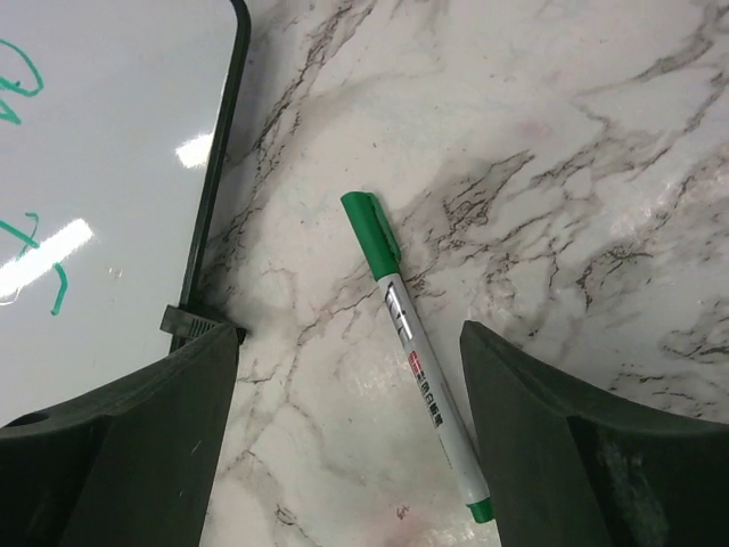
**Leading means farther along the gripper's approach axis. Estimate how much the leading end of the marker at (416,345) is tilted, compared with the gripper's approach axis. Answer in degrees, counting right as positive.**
-22

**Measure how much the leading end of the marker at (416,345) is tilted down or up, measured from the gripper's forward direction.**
up by 27°

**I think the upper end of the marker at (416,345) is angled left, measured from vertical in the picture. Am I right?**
yep

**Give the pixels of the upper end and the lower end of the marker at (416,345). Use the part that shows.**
(354,190) and (486,521)

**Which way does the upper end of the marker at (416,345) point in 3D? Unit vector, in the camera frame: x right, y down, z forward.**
[-0.35, -0.91, 0.22]

